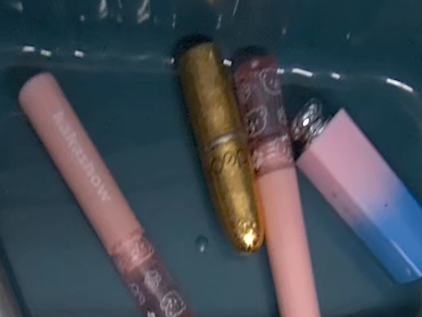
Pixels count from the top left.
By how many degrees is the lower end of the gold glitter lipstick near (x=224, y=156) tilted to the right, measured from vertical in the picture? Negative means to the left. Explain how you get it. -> Ends: lower (x=250, y=254); upper (x=194, y=43)
Result: 15
